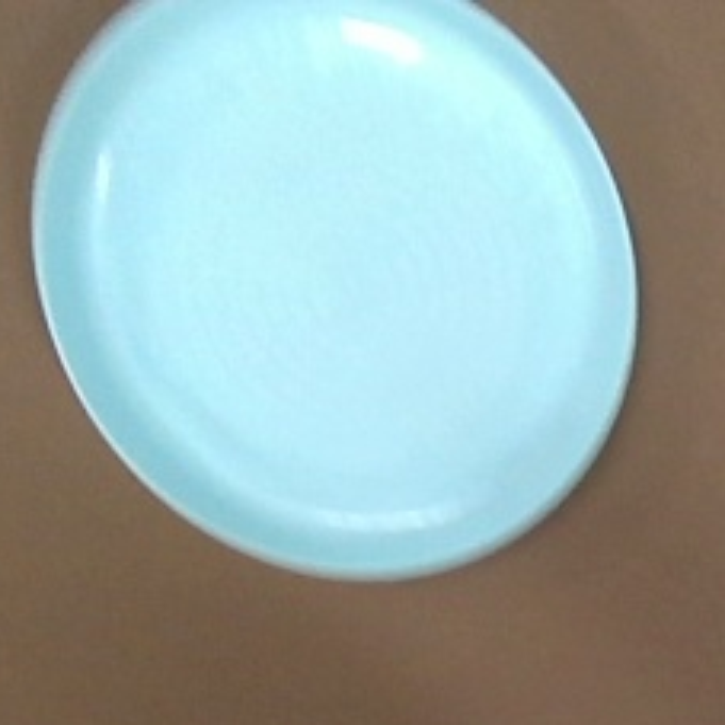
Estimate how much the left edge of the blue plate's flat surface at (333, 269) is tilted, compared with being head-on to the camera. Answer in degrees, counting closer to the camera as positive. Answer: -8
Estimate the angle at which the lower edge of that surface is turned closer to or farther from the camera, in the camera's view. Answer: 6 degrees farther
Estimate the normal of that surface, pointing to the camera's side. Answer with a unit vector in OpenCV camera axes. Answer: [-0.12, 0.17, -0.98]
